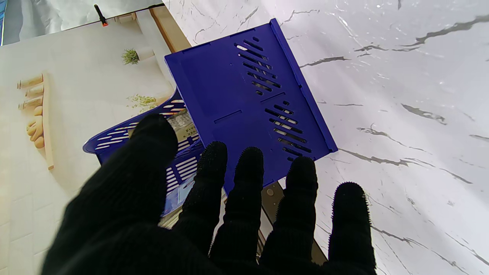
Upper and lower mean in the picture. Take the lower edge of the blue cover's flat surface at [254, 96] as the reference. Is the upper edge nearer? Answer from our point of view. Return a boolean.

false

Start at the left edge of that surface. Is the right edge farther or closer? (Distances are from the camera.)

farther

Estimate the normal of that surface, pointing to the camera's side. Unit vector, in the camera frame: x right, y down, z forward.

(0.21, -0.16, -0.96)

